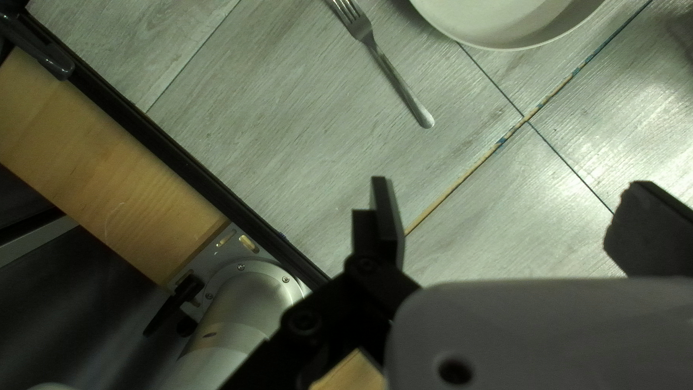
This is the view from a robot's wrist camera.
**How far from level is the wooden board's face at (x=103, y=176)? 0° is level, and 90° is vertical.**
0 deg

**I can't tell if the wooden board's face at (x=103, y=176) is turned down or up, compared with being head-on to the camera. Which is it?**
down

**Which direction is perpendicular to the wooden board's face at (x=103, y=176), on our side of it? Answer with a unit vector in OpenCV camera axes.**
[0.01, 0.25, -0.97]

